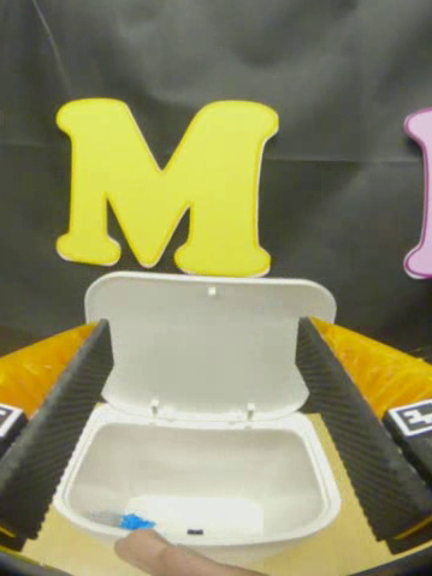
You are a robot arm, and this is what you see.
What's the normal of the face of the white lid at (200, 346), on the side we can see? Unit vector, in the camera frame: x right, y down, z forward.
(-0.01, 0.47, -0.88)

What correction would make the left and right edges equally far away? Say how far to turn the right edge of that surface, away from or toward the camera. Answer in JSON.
{"turn": "away", "degrees": 4}

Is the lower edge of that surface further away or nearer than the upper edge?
further away

